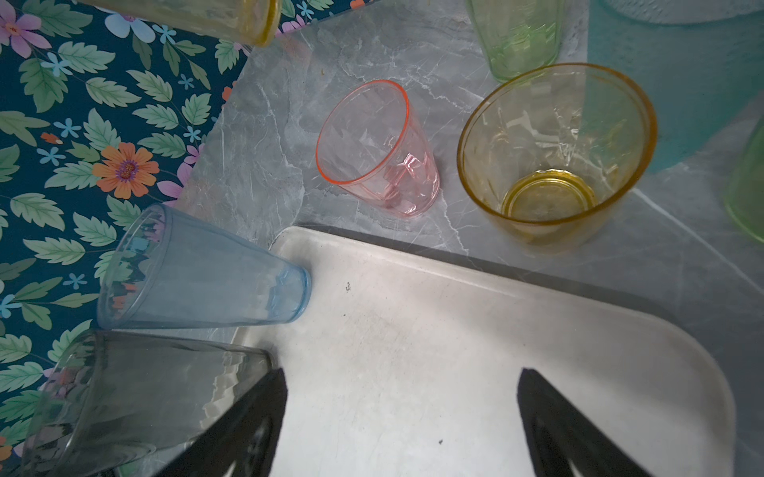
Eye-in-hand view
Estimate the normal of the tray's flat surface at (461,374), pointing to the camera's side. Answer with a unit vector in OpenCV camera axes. [-0.53, -0.31, -0.79]
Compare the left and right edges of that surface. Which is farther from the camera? left
